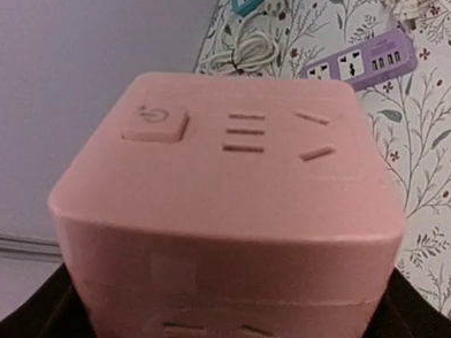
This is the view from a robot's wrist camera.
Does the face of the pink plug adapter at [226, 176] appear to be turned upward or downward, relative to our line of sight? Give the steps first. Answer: Normal (right, down, forward): (0.01, -0.79, -0.61)
Result: Upward
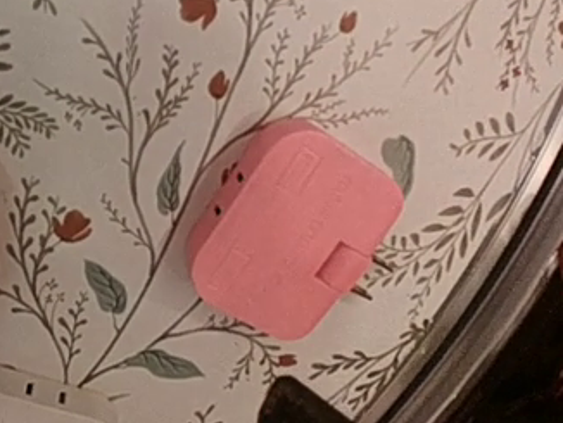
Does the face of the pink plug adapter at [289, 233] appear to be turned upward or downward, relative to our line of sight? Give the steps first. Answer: Normal (right, down, forward): (0.29, 0.38, -0.88)
Result: Downward
